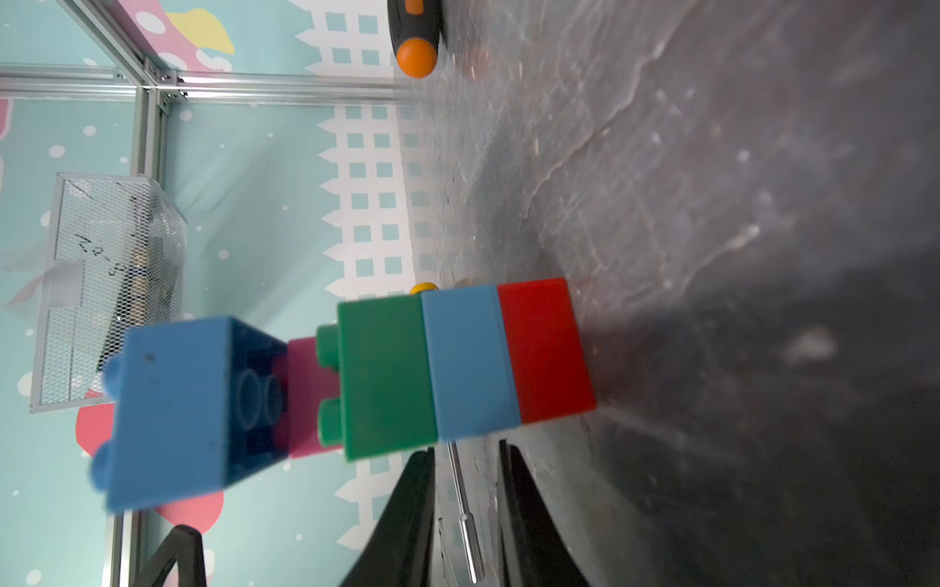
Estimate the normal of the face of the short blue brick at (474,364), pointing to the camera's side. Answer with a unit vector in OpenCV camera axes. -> x=0.23, y=-0.30, z=-0.93
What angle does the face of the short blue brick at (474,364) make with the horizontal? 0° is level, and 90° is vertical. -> 89°
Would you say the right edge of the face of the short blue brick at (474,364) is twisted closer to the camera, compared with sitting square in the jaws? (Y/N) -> N
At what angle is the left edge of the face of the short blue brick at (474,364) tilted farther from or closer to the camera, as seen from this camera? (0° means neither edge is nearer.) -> 14° closer to the camera
